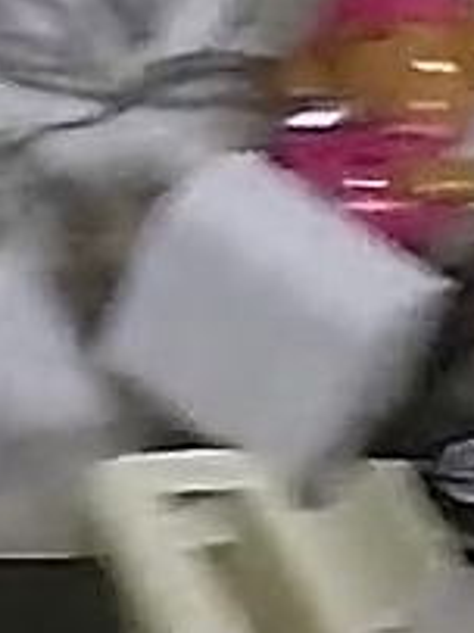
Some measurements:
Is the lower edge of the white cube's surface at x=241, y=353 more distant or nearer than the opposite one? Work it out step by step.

Normal (right, down, forward): x=-0.48, y=0.26, z=-0.84
Result: More distant

